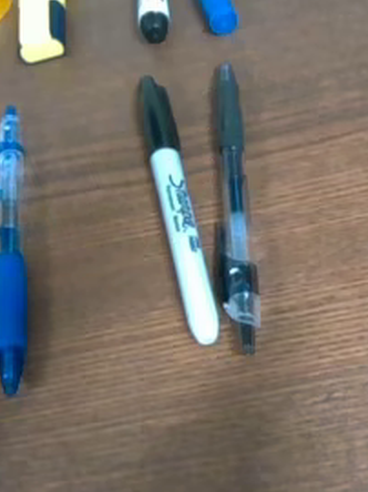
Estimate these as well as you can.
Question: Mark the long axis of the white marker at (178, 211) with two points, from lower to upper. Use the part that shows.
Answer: (207, 344) and (148, 76)

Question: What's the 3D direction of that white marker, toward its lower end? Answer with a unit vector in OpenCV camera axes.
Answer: [0.18, 0.82, -0.54]

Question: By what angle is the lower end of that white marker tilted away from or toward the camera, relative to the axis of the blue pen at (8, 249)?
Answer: 4° away from the camera

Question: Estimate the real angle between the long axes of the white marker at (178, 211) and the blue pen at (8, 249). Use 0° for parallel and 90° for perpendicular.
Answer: 4°

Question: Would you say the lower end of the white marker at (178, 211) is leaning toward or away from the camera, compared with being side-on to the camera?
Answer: toward the camera

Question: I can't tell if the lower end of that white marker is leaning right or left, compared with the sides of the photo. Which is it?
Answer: right

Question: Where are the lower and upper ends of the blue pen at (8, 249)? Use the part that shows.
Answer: (11, 394) and (6, 106)

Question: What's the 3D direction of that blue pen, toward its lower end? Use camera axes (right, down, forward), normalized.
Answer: [0.19, 0.78, -0.60]

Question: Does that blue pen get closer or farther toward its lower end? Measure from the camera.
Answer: closer

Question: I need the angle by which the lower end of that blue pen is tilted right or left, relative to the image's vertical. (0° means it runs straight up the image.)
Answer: 1° right

